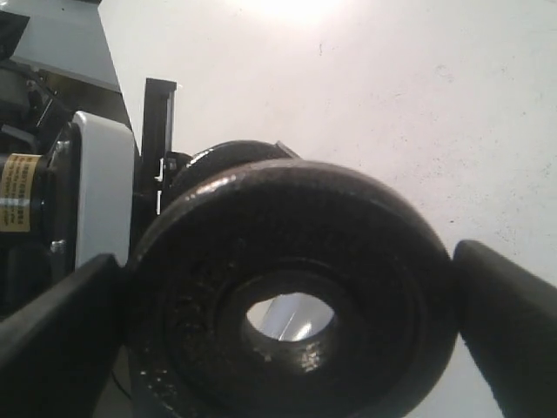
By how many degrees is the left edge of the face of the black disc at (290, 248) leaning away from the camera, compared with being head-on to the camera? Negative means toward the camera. -3
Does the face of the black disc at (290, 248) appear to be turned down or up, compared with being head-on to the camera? Down.
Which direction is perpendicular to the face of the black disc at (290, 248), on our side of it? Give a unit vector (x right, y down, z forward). (0.02, 0.22, -0.98)
